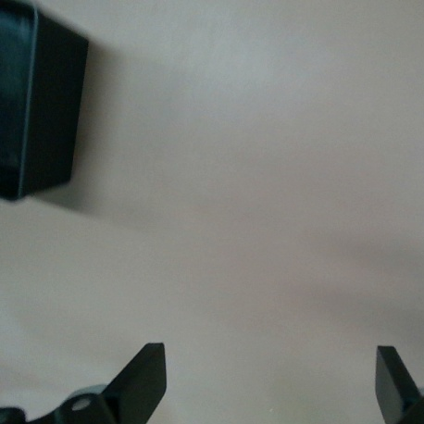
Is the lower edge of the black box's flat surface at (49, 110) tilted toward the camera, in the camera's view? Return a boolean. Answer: false
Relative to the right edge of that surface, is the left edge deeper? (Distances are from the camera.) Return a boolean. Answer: false
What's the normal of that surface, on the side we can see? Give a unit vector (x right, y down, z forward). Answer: x=0.95, y=0.27, z=-0.16
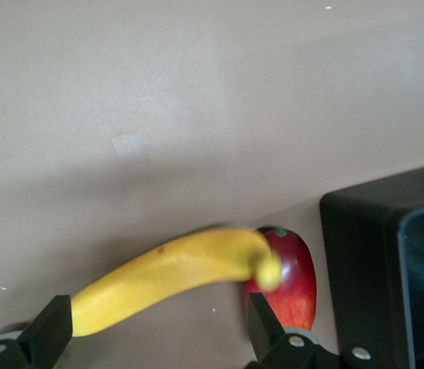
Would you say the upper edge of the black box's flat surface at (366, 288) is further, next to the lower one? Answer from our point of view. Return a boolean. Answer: false
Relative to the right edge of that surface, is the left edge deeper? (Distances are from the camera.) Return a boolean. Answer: true
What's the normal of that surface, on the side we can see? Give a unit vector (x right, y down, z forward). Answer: x=-0.96, y=0.24, z=-0.13
